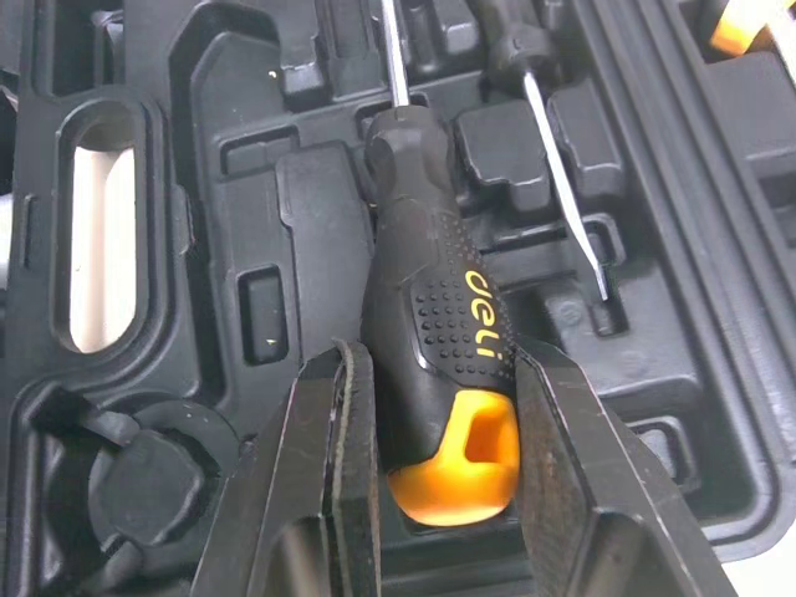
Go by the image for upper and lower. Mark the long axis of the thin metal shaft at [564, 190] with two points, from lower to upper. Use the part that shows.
[598, 302] and [527, 72]
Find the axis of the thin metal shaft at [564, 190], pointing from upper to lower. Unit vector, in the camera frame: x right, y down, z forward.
x=0.18, y=0.94, z=-0.28
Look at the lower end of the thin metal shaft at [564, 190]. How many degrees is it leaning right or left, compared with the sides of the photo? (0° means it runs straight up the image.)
17° right
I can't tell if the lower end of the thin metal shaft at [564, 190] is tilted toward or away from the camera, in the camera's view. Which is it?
toward
